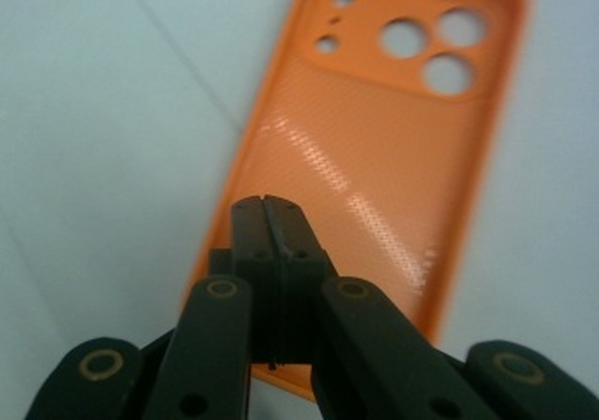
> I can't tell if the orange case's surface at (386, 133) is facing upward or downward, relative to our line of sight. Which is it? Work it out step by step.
Normal (right, down, forward): [0.08, -0.20, -0.98]
Result: Upward.
